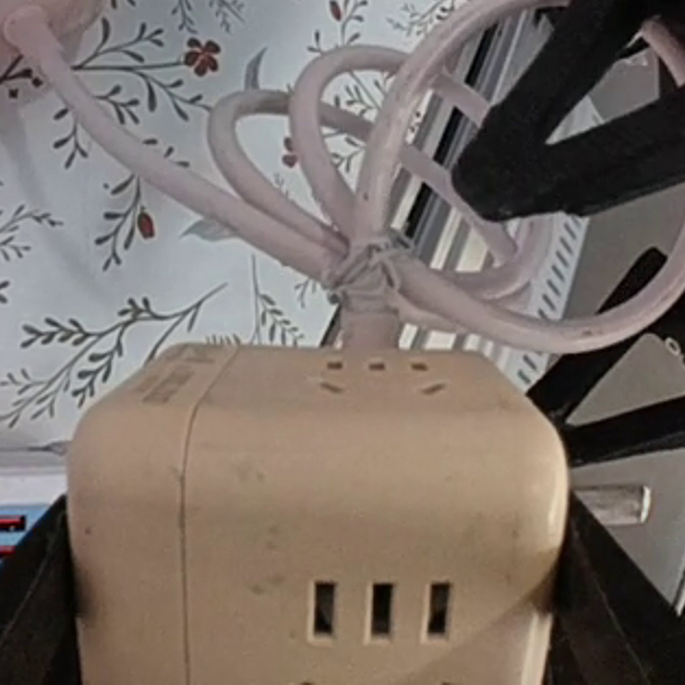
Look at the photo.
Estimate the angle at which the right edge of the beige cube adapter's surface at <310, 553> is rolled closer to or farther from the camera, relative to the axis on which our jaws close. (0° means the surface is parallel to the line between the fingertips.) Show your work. Normal (right, down, forward): (0.03, 0.07, -1.00)
Line between the fingertips: (1.00, 0.00, 0.05)
Result: 1° closer to the camera.
